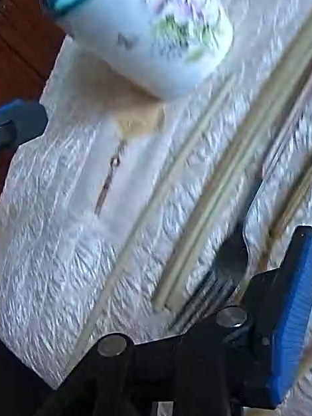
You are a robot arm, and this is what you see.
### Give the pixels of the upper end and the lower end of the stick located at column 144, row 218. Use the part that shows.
column 237, row 75 and column 71, row 368

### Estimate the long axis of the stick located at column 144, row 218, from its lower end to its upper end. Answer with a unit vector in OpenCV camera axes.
x=0.53, y=-0.85, z=-0.03

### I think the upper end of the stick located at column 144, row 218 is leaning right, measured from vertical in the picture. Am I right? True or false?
True.

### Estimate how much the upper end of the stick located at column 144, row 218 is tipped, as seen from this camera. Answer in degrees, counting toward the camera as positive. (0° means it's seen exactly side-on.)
4

